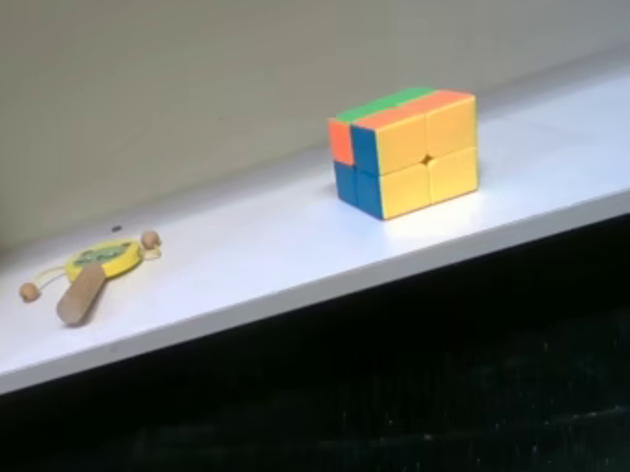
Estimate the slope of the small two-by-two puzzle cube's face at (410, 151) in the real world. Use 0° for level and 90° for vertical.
90 degrees
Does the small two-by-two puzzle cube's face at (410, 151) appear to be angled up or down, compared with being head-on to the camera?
Down
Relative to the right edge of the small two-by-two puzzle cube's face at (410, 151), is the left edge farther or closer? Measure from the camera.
Closer
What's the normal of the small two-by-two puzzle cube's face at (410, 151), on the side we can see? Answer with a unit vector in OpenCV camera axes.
[0.41, 0.36, -0.84]
